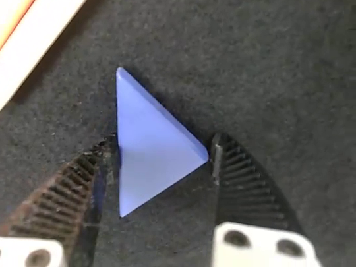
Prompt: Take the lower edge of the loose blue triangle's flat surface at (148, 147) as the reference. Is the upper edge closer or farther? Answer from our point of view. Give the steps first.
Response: Normal (right, down, forward): [-0.04, 0.54, -0.84]
Result: closer

